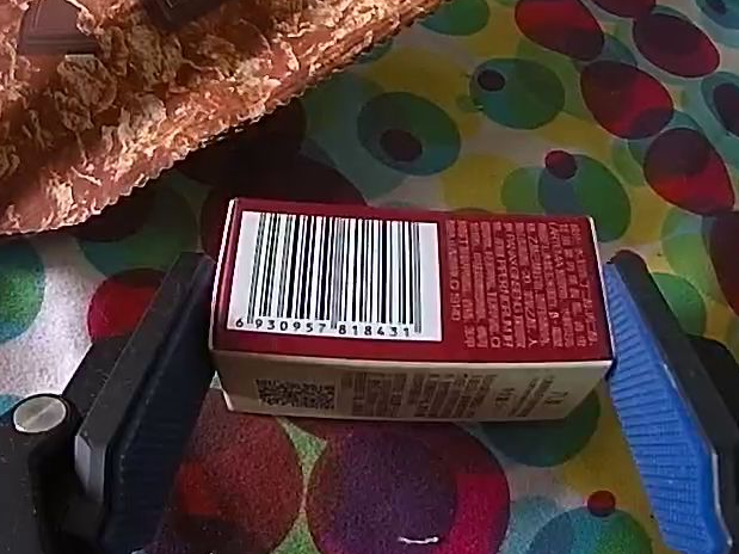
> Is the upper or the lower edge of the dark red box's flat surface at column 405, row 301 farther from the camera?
Upper
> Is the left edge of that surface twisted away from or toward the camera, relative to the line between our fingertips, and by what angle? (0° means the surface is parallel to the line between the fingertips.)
4° toward
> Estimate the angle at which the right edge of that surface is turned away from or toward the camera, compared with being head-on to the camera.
4° away
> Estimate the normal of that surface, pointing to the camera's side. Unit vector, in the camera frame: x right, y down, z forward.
(0.03, -0.44, -0.90)
